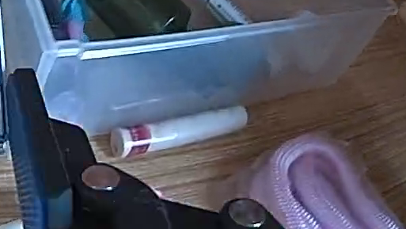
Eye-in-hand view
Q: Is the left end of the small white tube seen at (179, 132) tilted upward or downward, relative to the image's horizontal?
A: Down.
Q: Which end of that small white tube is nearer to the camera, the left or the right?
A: Left.
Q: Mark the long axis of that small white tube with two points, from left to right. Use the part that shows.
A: (110, 145) and (247, 115)
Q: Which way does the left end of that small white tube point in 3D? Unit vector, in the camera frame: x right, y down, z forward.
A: (-0.77, 0.14, -0.62)
